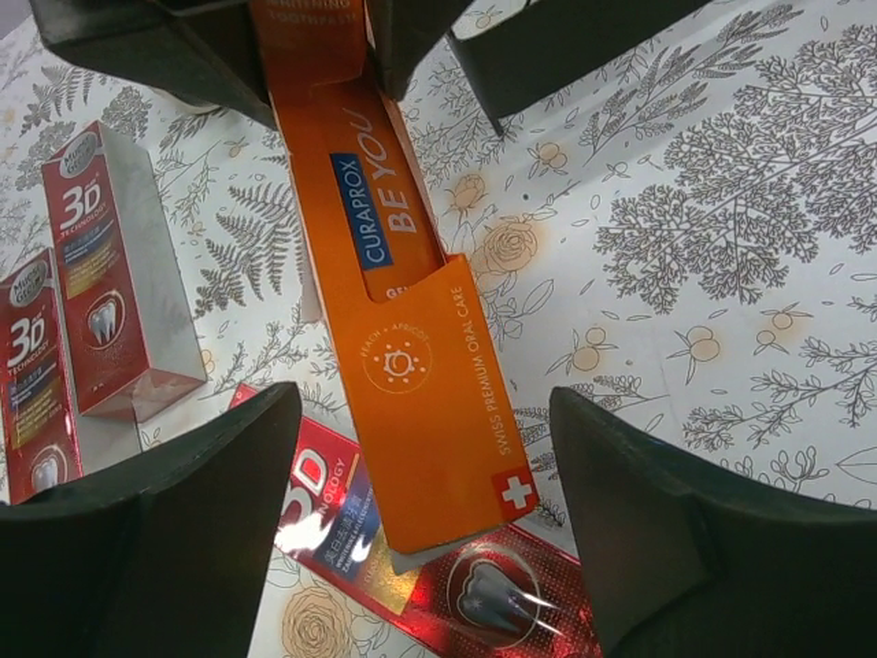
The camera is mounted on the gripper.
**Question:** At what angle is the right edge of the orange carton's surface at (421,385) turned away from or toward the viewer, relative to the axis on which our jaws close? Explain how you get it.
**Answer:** Normal (right, down, forward): [0.04, -0.17, -0.98]
Line between the fingertips: [1.00, 0.00, 0.02]
Result: 1 degree away from the viewer

